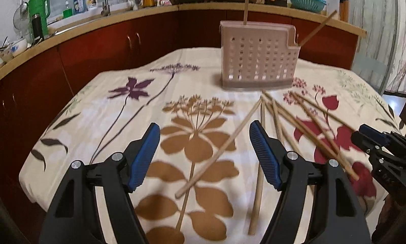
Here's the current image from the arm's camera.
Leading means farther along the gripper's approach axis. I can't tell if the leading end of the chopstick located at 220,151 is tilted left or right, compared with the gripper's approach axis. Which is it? Right.
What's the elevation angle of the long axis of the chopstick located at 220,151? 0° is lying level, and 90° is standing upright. 0°.
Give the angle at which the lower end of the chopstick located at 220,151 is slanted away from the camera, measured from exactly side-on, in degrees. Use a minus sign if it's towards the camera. -36
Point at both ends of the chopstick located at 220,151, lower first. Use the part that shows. 175,197 and 261,99
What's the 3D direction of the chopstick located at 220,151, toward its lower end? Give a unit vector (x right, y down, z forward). x=-0.63, y=0.56, z=-0.54
